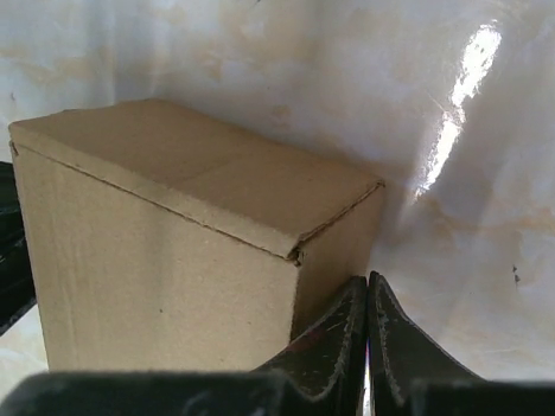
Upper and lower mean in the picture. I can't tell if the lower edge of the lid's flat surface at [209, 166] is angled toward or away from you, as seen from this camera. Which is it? toward
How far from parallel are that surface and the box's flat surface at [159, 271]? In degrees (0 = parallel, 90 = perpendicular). 89°
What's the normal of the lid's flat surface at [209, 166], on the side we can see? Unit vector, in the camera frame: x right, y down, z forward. [0.11, -0.88, -0.46]
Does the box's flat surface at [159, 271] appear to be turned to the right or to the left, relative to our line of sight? left
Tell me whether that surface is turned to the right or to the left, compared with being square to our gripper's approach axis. left
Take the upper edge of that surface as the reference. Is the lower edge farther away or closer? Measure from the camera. farther away
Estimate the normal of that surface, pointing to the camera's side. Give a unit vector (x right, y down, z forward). [-0.54, 0.35, -0.77]
